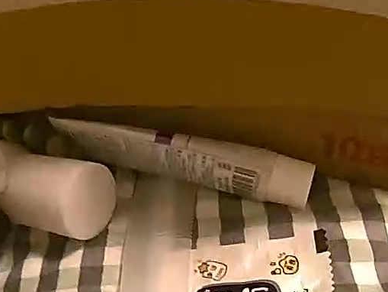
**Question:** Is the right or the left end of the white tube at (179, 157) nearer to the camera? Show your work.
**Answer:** Ends: right (309, 191); left (46, 133)
Axis, left to right (right, down, forward): (0.95, 0.22, -0.22)
Result: The right end.

